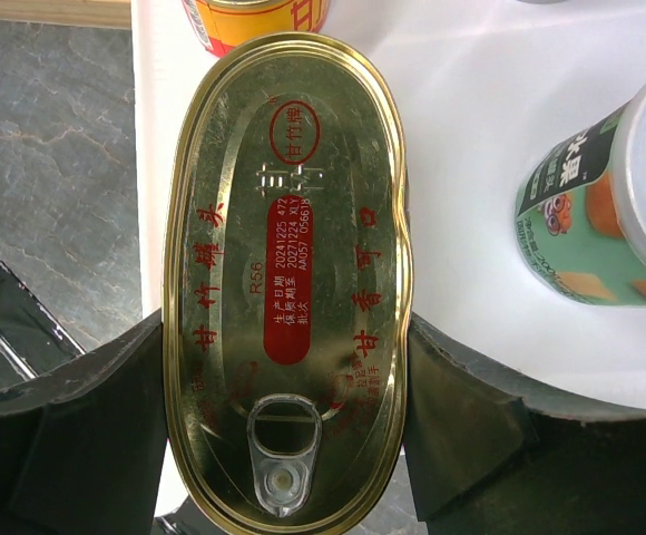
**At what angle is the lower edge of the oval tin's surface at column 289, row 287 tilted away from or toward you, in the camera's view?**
2° toward

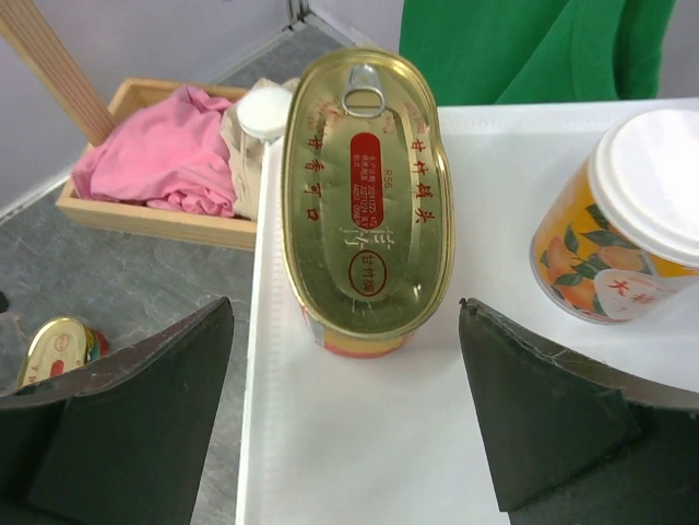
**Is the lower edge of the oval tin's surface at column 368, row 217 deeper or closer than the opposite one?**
closer

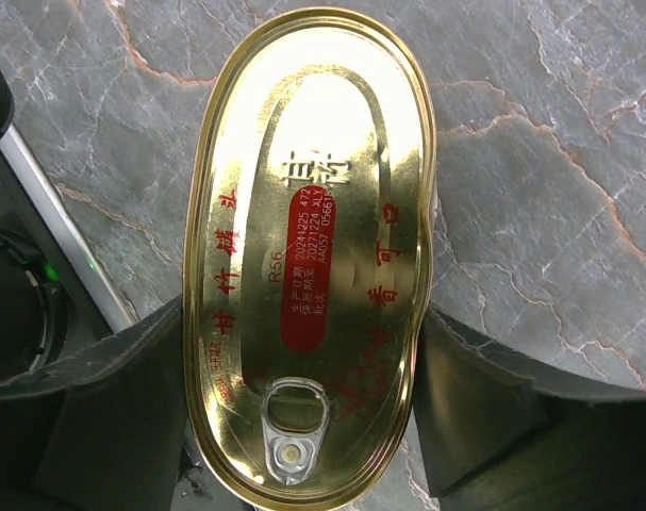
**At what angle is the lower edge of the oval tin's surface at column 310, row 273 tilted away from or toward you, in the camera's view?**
5° away

